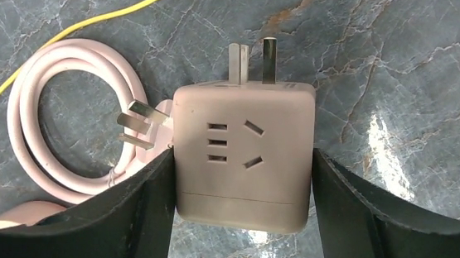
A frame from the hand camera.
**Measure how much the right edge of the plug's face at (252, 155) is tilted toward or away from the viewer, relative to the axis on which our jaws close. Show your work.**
Normal (right, down, forward): (-0.24, 0.17, -0.96)
Line between the fingertips: (1.00, -0.01, -0.06)
Result: toward by 11°

